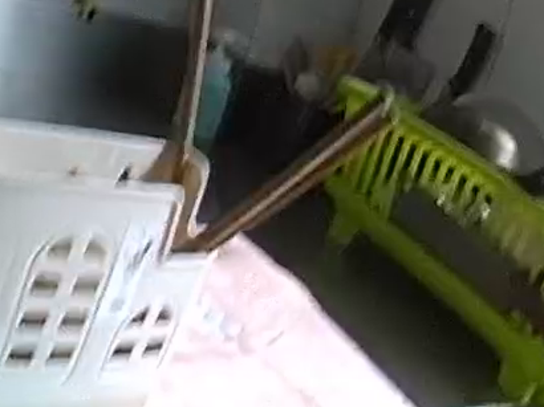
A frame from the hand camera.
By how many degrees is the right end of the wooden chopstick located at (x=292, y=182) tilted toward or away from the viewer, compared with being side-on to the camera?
toward by 8°
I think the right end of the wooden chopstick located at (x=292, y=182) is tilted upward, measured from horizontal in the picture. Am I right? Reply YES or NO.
YES
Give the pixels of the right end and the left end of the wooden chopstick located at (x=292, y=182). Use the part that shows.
(x=396, y=103) and (x=184, y=259)
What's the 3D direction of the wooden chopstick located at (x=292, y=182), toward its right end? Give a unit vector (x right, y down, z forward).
x=0.81, y=-0.56, z=-0.17
